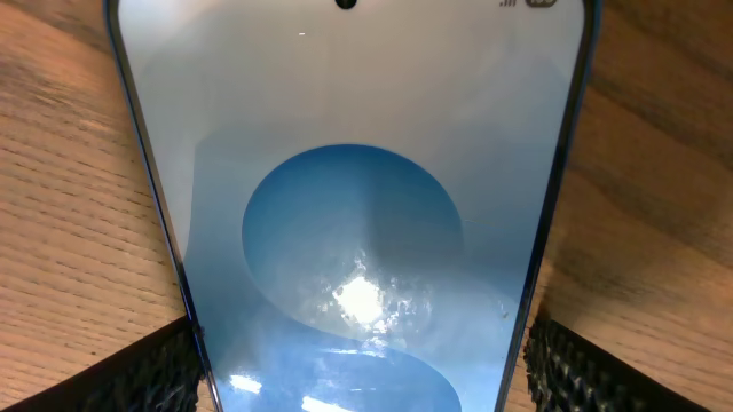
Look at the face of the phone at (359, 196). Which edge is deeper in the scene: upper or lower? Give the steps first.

Normal (right, down, forward): x=-0.03, y=0.43, z=-0.90
Result: lower

